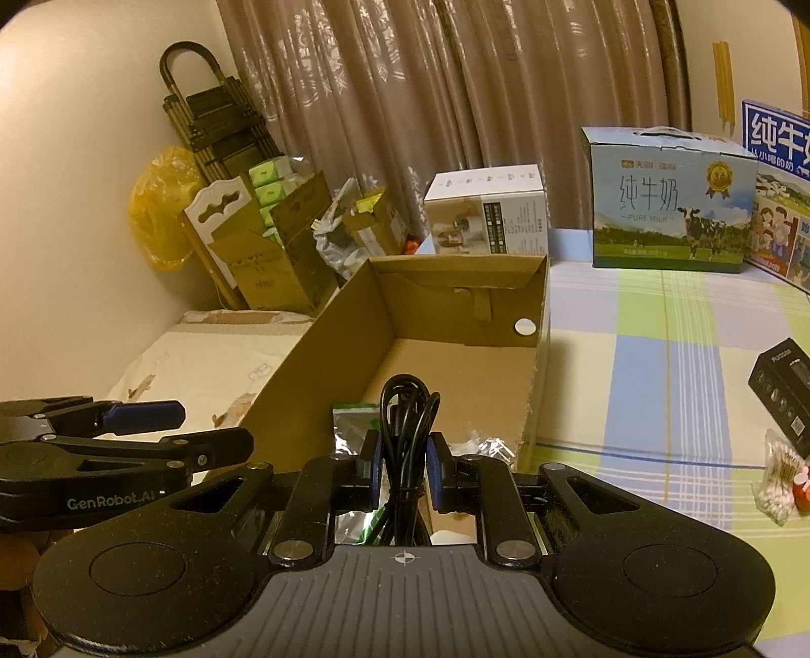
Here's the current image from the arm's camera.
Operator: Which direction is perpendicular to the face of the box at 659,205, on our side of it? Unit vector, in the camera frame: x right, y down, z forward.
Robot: x=-0.30, y=0.65, z=-0.70
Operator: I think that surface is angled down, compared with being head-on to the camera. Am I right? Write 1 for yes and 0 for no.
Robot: 1
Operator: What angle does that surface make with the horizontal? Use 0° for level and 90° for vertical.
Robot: 89°
